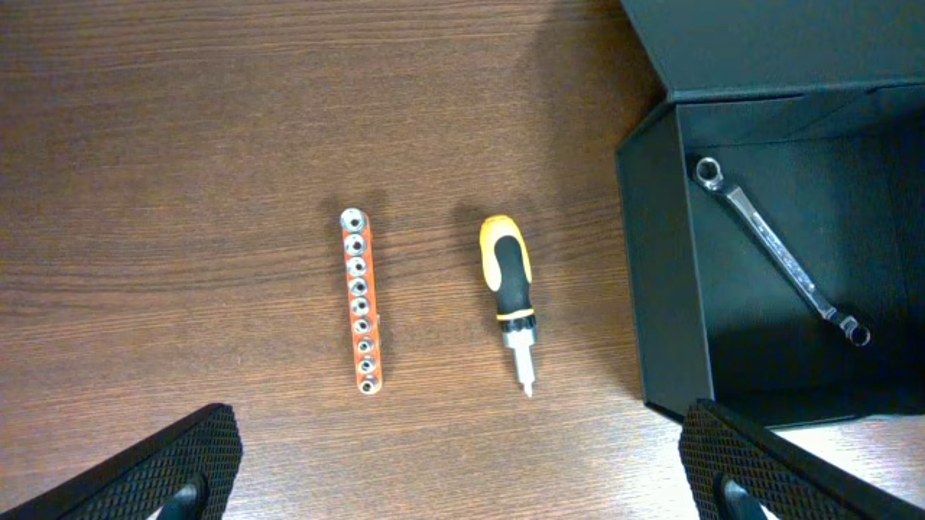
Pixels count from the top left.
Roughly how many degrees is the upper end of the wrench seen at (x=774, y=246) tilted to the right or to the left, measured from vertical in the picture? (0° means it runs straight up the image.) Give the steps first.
Ends: upper (x=700, y=158); lower (x=858, y=348)
Result: Left by 40 deg.
